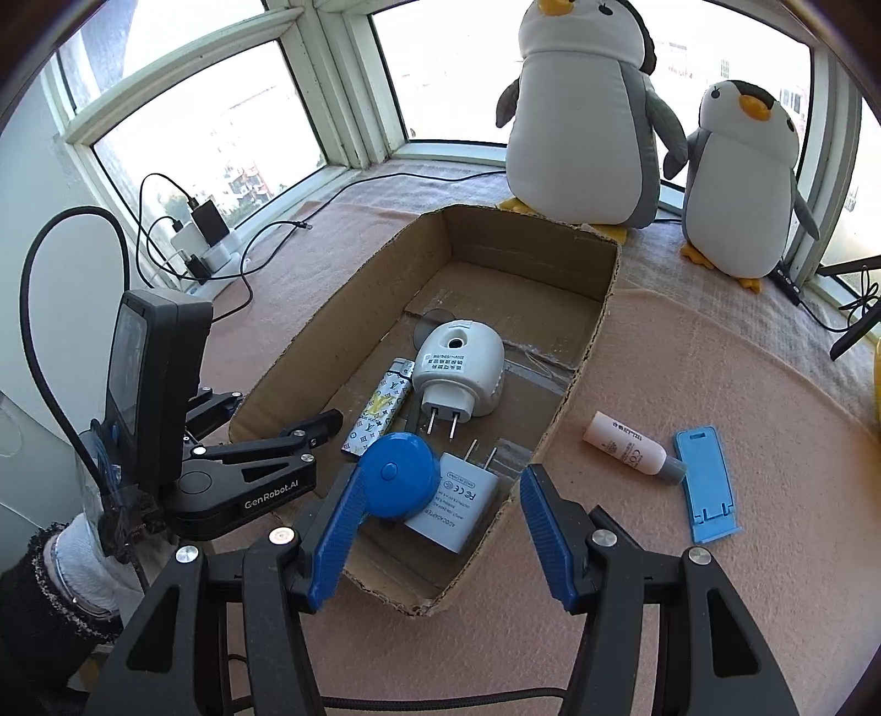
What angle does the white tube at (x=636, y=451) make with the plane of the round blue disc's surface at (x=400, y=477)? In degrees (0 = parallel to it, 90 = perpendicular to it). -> 14 degrees
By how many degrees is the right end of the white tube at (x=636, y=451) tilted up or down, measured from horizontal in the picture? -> down by 30 degrees
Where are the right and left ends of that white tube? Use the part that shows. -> (x=683, y=478) and (x=589, y=424)
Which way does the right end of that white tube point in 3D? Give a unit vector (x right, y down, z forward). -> (0.80, 0.43, -0.43)
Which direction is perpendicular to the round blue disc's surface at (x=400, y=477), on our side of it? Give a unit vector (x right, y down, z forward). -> (-0.36, -0.60, -0.71)
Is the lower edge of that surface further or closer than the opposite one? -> closer
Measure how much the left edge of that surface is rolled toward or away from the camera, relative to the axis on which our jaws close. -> away from the camera by 21 degrees
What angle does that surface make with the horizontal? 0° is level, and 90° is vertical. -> 10 degrees
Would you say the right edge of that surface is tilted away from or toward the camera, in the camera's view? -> toward the camera
